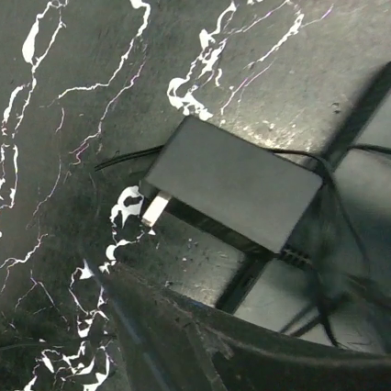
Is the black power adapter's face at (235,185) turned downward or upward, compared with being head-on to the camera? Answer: Upward.
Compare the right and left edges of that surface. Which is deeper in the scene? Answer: The right edge.
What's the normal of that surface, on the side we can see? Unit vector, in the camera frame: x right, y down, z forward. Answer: x=0.23, y=-0.25, z=-0.94
